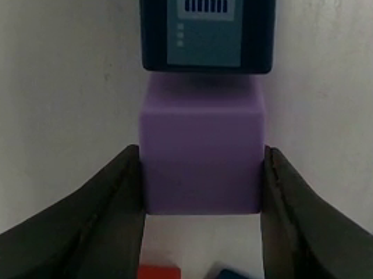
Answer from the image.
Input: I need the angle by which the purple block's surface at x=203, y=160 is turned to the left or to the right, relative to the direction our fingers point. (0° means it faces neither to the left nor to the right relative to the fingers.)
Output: Right by 4°.
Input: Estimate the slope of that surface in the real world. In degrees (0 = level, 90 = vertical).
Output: 4°.
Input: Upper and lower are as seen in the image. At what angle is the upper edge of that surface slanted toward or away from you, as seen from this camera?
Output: Toward by 29°.
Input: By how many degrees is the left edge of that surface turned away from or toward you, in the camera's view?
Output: Toward by 1°.
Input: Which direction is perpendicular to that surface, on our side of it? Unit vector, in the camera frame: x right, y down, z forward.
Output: x=-0.01, y=0.46, z=-0.89
